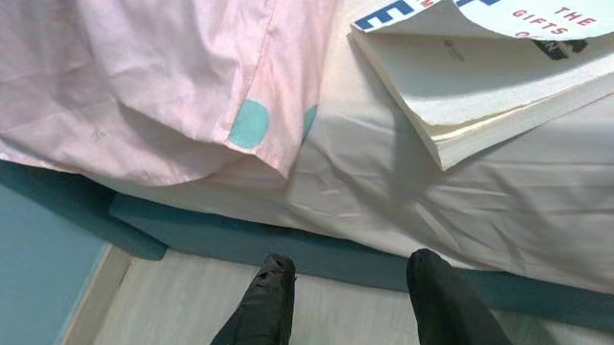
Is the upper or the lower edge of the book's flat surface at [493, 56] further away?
upper
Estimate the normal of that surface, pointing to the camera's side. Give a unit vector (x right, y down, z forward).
[-0.31, -0.47, -0.83]
